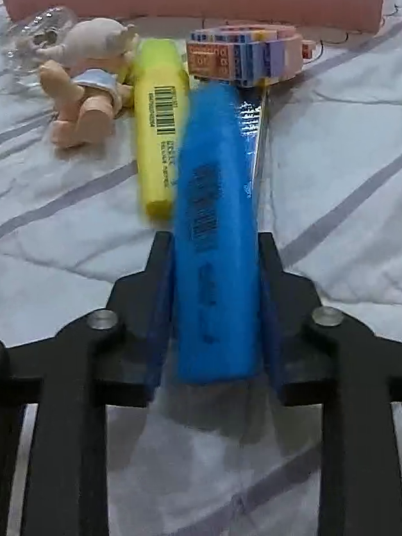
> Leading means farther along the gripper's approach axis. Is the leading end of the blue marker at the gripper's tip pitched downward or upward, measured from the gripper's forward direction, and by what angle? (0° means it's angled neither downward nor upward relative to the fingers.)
37 degrees upward
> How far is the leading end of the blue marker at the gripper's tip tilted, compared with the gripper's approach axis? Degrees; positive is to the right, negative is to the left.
-2
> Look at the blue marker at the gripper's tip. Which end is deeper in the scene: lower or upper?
the upper end
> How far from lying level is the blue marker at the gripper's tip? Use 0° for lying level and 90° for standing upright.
6 degrees
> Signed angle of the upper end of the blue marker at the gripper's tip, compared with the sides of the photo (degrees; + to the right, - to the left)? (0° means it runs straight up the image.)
-2
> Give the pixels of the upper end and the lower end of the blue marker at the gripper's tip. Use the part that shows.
x=209, y=83 and x=220, y=382
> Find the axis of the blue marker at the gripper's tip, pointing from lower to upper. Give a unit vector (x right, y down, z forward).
x=-0.01, y=-0.93, z=0.36
